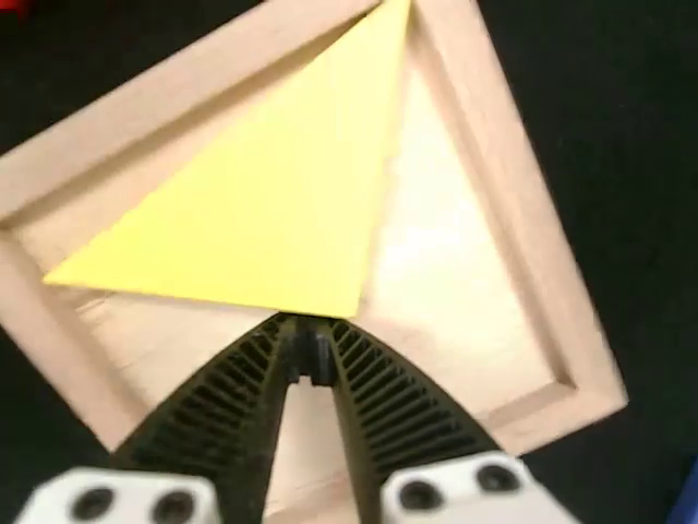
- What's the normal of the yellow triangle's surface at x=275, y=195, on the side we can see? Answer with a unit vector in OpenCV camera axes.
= [0.07, 0.27, -0.96]
